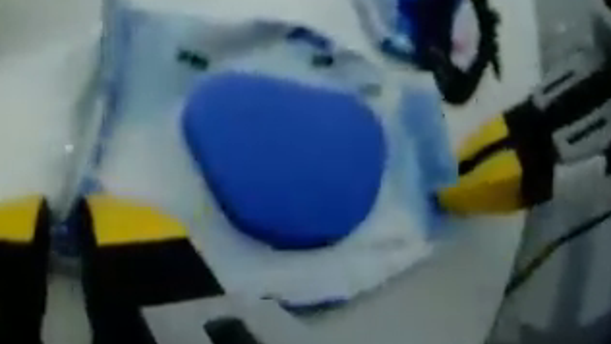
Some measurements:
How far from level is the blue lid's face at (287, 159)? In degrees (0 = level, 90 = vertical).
1°

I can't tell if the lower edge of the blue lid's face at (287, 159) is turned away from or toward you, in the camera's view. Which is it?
Toward me

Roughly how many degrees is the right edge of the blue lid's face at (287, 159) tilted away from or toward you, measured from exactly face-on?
37° away from me

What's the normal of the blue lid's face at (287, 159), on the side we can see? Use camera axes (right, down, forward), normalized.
[0.60, -0.31, -0.74]

